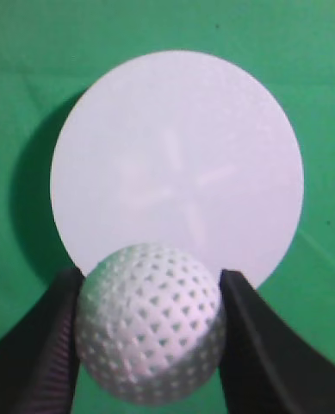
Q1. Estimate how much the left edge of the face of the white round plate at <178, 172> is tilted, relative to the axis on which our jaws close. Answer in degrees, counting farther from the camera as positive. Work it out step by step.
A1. Normal (right, down, forward): x=0.15, y=0.06, z=-0.99
Line between the fingertips: x=1.00, y=0.01, z=0.05
Result: -6

